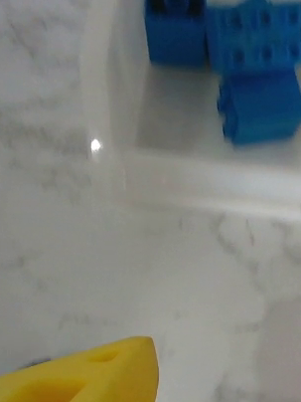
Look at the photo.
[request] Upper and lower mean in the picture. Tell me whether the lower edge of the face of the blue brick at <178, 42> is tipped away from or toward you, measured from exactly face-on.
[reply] away
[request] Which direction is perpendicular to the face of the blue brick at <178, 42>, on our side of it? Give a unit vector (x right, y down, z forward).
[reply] [0.05, 0.95, -0.29]
